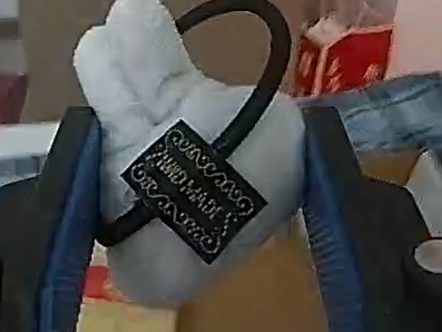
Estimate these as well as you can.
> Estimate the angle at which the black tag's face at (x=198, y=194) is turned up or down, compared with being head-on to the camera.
1 deg up
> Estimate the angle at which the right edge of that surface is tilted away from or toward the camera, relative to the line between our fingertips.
2 deg away
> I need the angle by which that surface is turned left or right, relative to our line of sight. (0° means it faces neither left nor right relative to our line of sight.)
3 deg right
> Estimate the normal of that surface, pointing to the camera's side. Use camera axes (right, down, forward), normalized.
[0.08, -0.05, -1.00]
